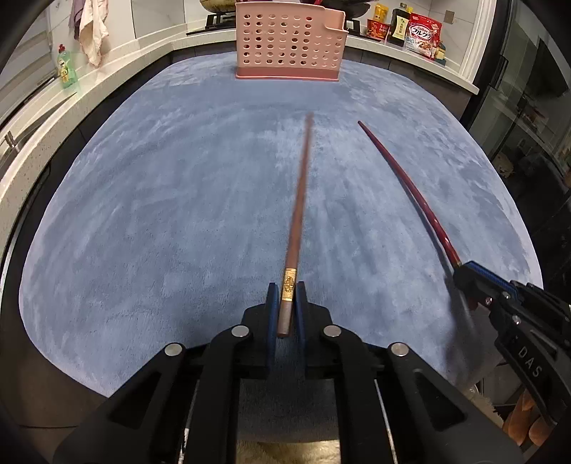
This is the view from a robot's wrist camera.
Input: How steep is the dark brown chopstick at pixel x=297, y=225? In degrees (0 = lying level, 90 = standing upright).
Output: 1 degree
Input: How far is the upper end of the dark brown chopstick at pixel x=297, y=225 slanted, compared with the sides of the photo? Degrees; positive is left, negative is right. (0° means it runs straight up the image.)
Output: -7
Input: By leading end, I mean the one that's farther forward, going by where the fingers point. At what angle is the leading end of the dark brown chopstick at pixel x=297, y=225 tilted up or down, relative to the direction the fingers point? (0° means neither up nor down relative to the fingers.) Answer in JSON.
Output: {"direction": "up", "degrees": 42}
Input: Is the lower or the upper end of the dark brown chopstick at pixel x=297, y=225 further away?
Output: the upper end
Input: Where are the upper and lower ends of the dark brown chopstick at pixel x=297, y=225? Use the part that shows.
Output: x=310, y=112 and x=282, y=337
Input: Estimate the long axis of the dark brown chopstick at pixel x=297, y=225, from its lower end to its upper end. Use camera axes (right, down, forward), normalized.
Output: [0.13, -0.84, 0.53]
